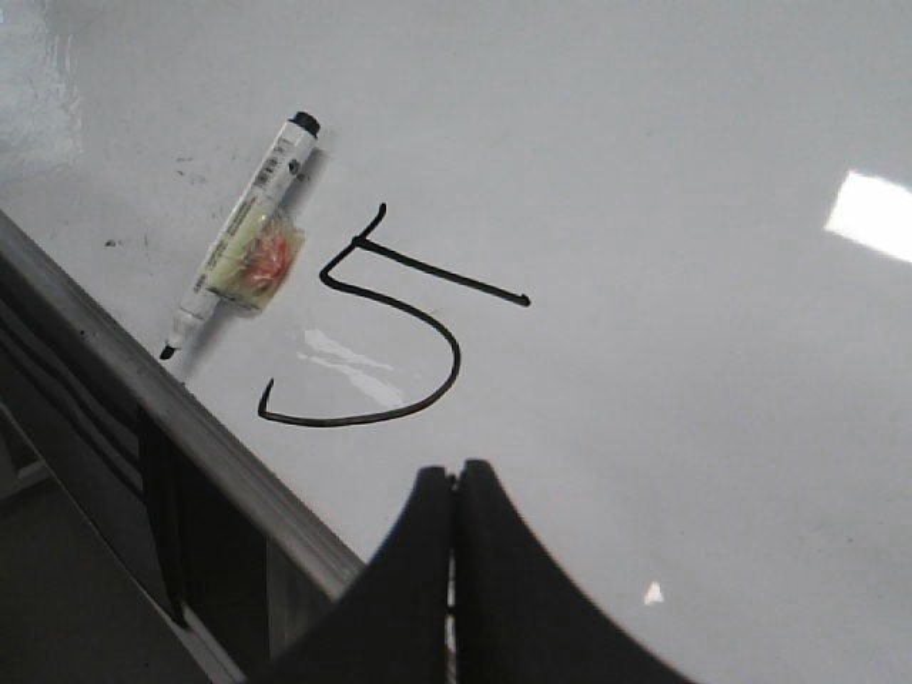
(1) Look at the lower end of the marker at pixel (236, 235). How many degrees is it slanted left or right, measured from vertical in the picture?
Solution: Left by 32°
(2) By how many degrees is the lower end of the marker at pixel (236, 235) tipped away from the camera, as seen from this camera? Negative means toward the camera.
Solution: -8
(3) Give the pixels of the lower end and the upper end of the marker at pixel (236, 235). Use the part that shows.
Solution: (160, 358) and (310, 115)
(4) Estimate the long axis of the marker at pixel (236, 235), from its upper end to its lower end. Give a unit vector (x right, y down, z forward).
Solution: (-0.47, 0.87, -0.15)
